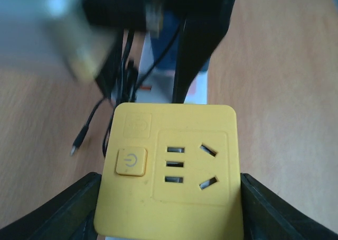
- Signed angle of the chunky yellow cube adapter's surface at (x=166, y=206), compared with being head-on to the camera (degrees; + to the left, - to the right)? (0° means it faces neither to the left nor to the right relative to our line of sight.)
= 3
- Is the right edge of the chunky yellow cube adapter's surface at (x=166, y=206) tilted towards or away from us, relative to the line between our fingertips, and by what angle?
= 3 deg towards us
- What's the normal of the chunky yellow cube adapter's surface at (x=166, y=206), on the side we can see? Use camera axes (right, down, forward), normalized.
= x=-0.05, y=-0.36, z=-0.93
